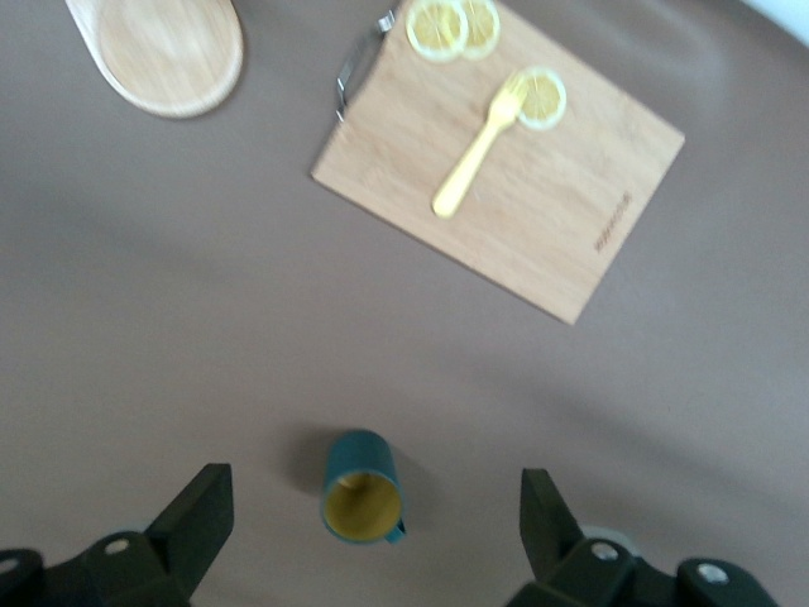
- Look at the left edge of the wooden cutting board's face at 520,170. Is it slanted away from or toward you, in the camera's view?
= Toward me.
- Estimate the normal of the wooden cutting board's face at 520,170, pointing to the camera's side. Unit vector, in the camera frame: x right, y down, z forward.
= x=0.13, y=0.20, z=-0.97
